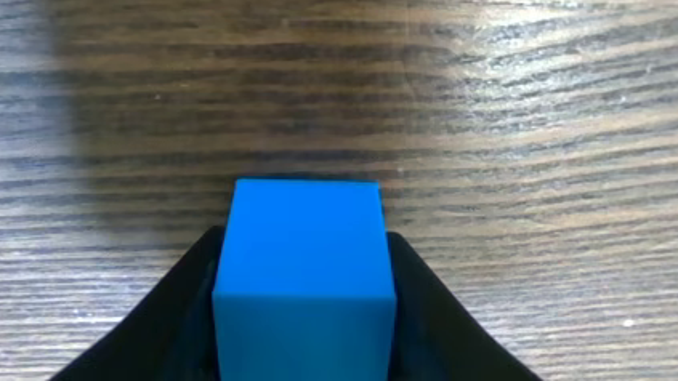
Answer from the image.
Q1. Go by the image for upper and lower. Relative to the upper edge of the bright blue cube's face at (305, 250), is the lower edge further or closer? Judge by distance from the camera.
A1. closer

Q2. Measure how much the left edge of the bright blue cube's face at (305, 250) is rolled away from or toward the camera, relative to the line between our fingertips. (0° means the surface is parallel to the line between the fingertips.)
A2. 4° toward

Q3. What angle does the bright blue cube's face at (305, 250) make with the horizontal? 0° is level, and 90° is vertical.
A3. 84°

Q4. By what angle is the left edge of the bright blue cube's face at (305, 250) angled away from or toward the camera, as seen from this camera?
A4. 2° toward

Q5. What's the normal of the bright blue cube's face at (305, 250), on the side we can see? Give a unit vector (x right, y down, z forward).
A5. (0.06, -0.73, -0.68)

